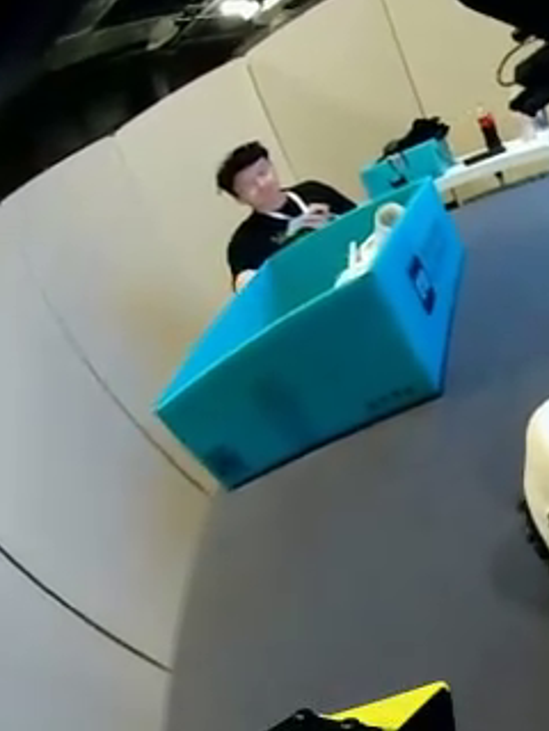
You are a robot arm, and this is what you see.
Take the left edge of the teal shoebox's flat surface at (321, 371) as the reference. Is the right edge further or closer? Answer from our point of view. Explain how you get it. Normal (right, down, forward): [-0.30, 0.57, -0.76]
Result: closer
